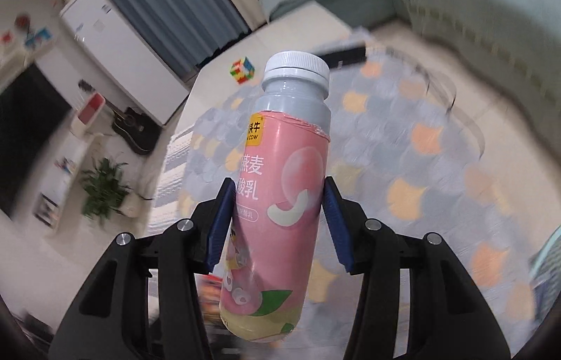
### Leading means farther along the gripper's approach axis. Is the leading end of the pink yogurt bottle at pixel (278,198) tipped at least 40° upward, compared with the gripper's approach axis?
Yes

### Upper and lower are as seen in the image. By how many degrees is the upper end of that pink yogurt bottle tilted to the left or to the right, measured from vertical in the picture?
10° right

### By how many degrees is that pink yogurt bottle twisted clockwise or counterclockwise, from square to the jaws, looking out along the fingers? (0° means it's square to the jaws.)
11° CW

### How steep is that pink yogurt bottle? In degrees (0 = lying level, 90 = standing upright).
18°

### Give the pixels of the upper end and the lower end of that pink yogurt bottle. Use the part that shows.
(301,52) and (251,340)

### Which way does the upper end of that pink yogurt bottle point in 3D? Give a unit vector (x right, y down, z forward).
[0.17, -0.98, 0.08]

